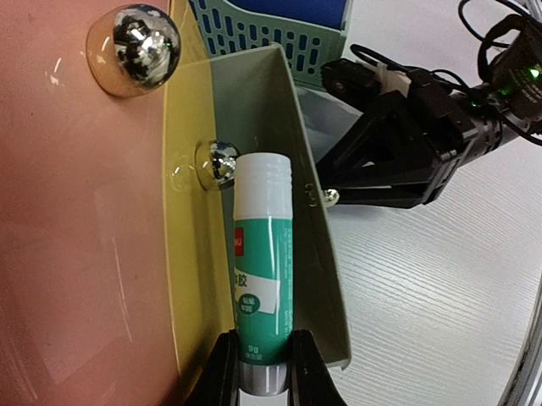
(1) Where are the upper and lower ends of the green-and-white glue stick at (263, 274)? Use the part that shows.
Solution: (261, 153) and (266, 395)
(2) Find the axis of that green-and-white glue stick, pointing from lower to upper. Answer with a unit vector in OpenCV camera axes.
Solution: (-0.02, -0.99, 0.12)
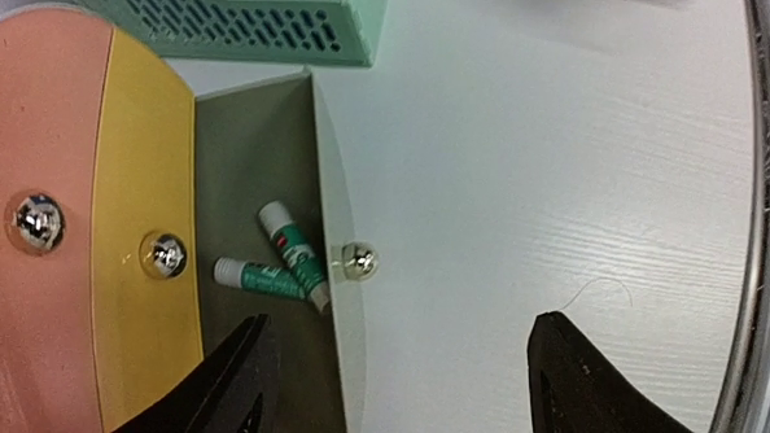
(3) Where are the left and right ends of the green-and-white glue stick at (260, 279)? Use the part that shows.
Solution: (213, 267) and (307, 289)
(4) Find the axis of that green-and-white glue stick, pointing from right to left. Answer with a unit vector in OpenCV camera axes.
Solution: (-0.97, -0.11, 0.24)
